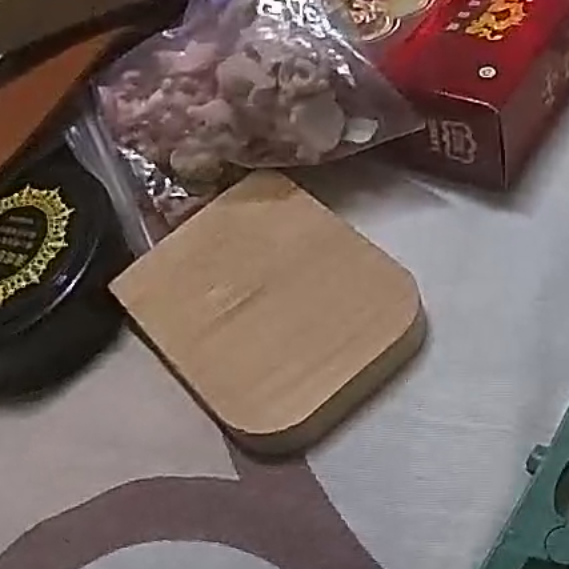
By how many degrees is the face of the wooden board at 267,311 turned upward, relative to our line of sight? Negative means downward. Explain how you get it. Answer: Normal (right, down, forward): (-0.28, -0.57, -0.77)
Result: 35
